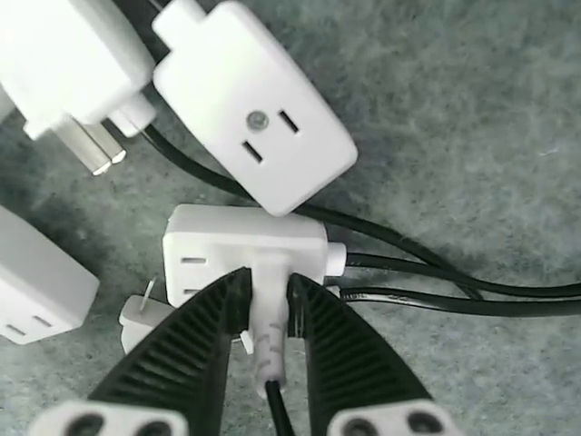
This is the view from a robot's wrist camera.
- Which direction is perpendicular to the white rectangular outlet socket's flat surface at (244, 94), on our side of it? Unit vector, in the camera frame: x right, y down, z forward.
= [-0.01, 0.45, -0.89]
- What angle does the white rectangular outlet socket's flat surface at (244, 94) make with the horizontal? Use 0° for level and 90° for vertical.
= 2°
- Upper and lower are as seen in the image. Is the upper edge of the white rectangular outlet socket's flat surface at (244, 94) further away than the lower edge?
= nope
